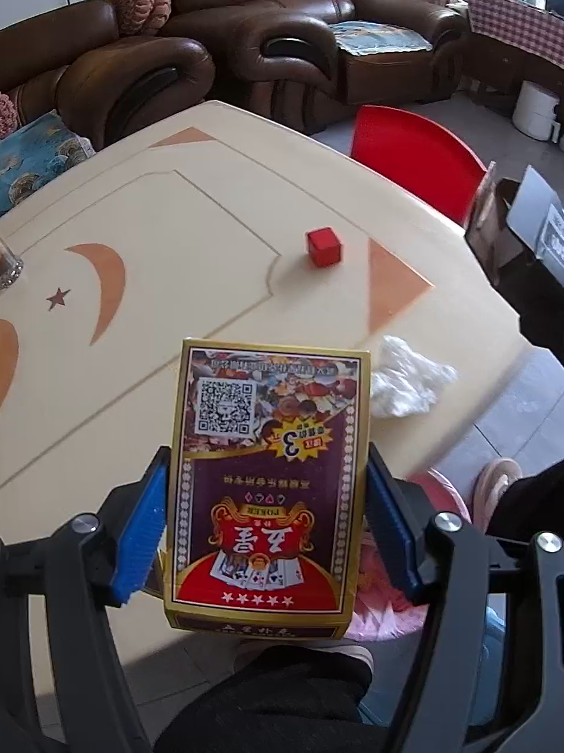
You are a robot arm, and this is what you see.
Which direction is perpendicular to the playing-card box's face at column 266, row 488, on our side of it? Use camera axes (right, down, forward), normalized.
[0.04, -0.19, -0.98]
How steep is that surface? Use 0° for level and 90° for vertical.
16°
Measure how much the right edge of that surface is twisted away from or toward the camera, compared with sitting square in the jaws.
toward by 1°
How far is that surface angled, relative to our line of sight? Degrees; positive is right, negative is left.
0
